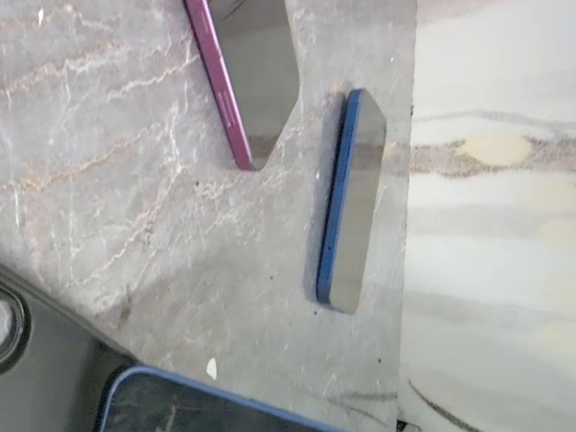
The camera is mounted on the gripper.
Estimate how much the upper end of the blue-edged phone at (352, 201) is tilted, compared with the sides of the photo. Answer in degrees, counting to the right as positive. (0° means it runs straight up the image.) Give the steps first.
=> Ends: upper (369, 89); lower (336, 310)
Result: 9
